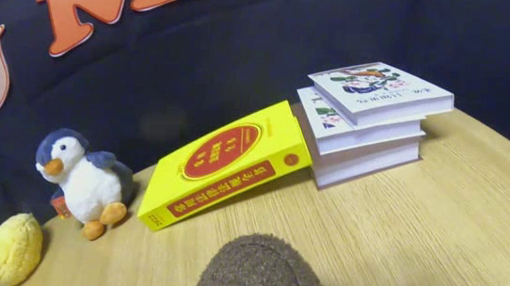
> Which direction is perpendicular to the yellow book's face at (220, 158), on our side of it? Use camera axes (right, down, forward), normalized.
x=-0.45, y=-0.78, z=-0.43
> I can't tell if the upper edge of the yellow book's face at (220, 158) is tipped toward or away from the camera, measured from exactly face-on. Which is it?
Away
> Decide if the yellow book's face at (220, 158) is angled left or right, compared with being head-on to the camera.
Left
